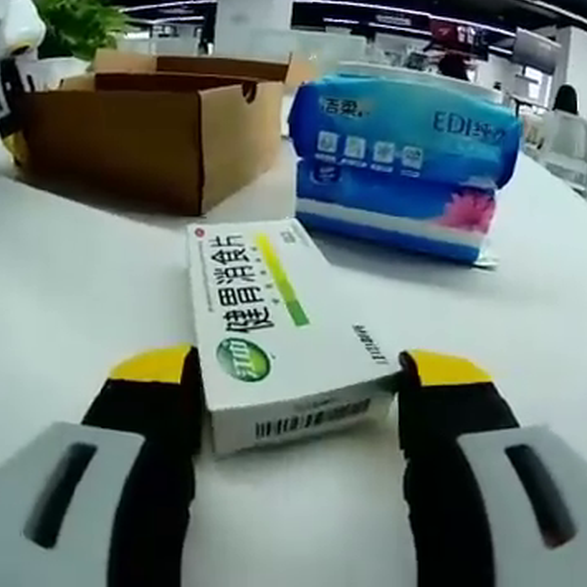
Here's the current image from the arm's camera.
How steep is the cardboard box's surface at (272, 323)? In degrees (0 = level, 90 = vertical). 4 deg
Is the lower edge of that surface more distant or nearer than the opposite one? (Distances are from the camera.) Nearer
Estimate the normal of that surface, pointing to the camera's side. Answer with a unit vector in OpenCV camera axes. [0.09, -0.74, -0.67]
